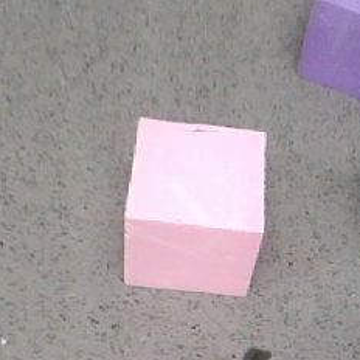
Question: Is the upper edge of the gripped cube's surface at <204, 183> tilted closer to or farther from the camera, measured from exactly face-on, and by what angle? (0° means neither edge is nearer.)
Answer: 37 degrees farther from the camera

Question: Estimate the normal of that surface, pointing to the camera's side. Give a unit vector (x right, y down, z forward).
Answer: [0.05, -0.61, -0.79]

